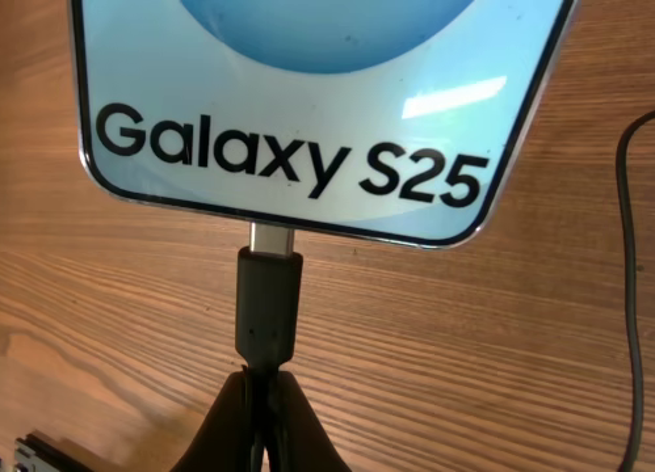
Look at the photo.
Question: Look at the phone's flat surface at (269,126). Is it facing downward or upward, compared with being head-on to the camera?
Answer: down

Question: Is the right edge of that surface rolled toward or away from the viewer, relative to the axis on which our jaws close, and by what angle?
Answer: toward by 7 degrees

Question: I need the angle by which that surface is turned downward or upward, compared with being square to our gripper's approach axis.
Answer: down by 1 degree

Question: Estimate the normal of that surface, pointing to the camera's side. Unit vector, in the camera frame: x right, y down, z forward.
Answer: x=0.01, y=0.43, z=-0.91

